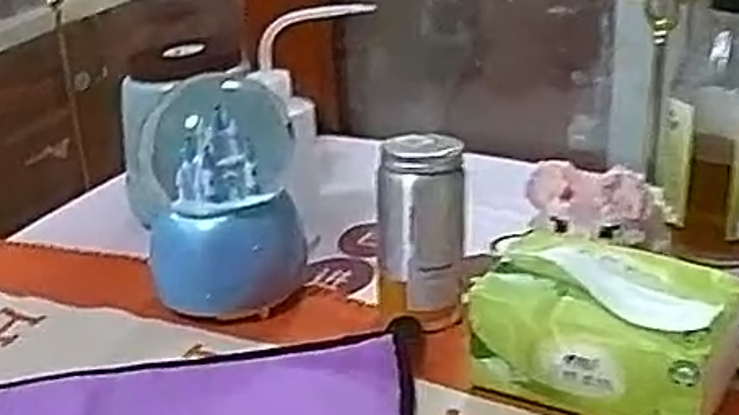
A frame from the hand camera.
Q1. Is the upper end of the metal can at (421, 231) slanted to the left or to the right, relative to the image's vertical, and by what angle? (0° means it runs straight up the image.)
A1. 1° to the right.

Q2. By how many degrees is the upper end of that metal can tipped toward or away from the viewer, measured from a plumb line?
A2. 7° away from the viewer.

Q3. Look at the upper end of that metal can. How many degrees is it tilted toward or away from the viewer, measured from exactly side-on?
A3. 17° toward the viewer.

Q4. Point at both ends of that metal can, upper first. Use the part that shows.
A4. (424, 134) and (419, 329)

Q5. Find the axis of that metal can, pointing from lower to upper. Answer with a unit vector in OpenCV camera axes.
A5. x=0.00, y=-0.96, z=-0.27

